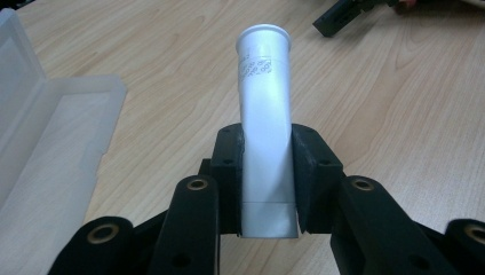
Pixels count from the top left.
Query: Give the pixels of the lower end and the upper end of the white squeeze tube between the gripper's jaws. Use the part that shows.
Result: <270, 237> and <261, 24>
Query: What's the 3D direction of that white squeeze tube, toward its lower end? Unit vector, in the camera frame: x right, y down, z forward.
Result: [0.02, 0.97, -0.26]
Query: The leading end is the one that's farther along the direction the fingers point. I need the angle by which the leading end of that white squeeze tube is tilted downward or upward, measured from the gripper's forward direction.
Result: 57° up
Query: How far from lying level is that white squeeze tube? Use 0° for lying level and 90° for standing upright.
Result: 18°
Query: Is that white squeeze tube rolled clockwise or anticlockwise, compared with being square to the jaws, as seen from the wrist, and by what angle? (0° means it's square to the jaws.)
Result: 2° anticlockwise
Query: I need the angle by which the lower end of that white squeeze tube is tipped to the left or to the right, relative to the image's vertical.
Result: 2° right
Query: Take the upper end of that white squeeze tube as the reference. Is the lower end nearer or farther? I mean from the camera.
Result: nearer
